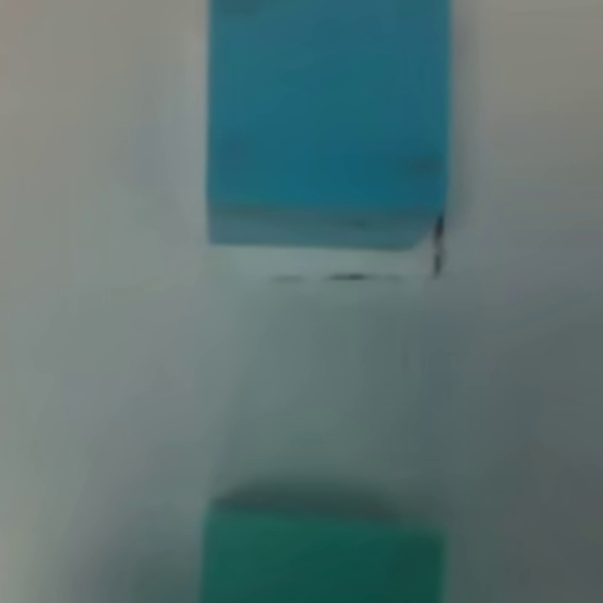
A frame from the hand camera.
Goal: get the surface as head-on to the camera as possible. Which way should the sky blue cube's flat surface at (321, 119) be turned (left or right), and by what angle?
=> Turn it left by 7°.
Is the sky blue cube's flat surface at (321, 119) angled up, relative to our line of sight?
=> Yes.
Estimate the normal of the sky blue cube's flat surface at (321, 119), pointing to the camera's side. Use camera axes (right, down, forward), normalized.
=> [0.09, -0.18, -0.98]
